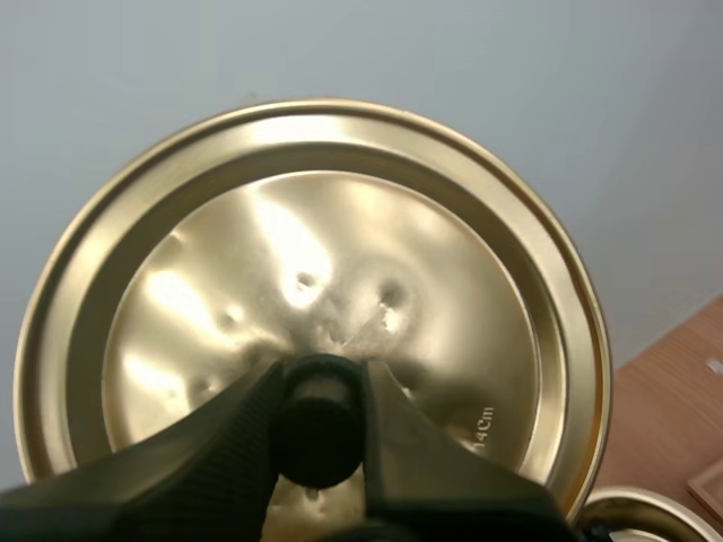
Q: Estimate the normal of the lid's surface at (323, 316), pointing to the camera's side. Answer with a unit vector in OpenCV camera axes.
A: x=0.02, y=0.05, z=-1.00
